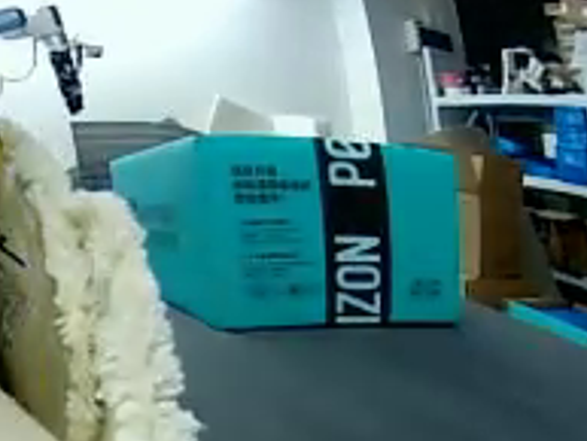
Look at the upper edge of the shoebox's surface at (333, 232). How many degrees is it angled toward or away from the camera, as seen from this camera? 5° toward the camera
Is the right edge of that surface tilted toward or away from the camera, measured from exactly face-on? Away from the camera
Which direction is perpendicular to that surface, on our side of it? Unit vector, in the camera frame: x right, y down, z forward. (0.44, 0.05, -0.90)
